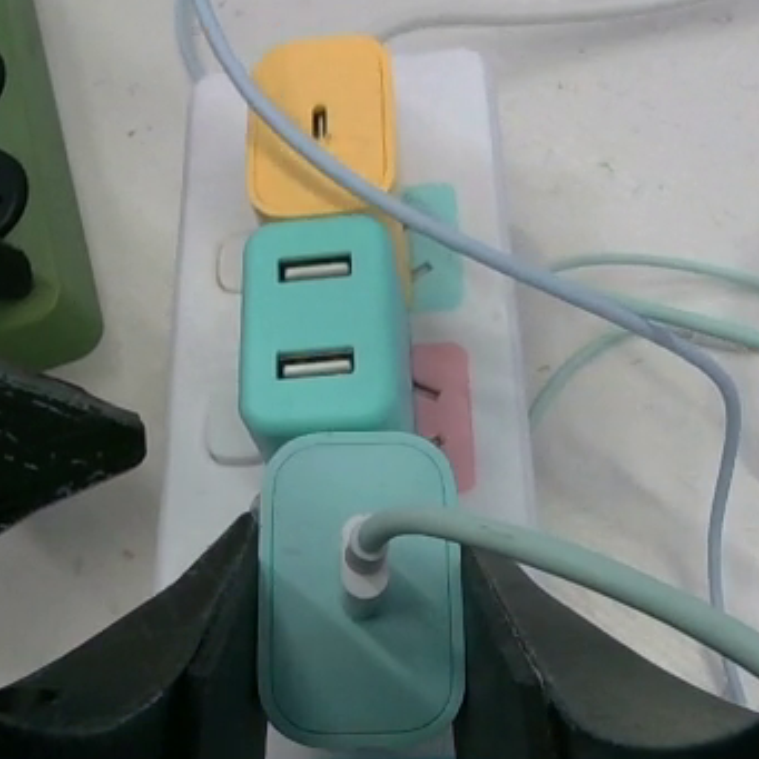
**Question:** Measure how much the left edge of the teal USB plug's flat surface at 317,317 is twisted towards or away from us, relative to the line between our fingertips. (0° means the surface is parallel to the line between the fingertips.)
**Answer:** 4° away.

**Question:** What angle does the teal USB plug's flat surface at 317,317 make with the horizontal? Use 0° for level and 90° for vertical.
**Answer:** 7°.

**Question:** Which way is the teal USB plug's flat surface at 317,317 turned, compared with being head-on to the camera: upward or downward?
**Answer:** Up.

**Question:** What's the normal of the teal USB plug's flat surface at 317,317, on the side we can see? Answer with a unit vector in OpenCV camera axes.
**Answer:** x=-0.07, y=-0.44, z=-0.90

